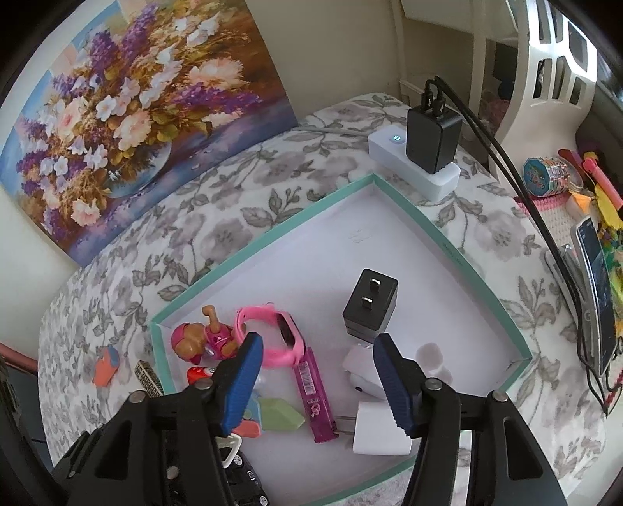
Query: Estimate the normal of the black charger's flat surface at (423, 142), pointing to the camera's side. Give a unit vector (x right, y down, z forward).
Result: (-0.77, 0.62, -0.10)
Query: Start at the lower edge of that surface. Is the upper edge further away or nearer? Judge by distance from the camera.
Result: Nearer.
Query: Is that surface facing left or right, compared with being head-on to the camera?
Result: Left.
